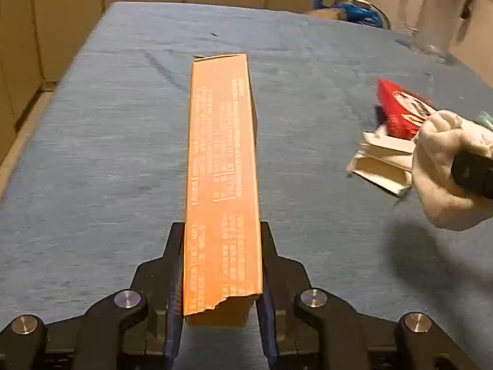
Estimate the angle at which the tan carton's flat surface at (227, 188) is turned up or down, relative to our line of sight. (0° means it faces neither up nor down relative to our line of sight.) up by 27°
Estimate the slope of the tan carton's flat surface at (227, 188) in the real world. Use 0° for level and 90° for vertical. 24°
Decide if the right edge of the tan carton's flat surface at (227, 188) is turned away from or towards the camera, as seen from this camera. towards the camera
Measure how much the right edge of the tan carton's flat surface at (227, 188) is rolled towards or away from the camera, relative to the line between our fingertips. towards the camera by 11°
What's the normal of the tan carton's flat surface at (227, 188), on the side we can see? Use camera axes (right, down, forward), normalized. x=-0.11, y=-0.46, z=-0.88
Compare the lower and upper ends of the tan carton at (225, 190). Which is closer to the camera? the lower end
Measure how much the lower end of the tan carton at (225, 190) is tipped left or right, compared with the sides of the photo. 0°
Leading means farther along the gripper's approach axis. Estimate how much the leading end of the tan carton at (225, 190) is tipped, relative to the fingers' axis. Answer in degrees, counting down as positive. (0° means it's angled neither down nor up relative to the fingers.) -40
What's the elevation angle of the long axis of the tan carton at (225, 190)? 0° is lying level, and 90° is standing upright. 17°
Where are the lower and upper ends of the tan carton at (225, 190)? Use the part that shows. (224, 326) and (225, 53)
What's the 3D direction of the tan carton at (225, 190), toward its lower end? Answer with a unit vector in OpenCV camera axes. x=0.03, y=0.88, z=-0.47
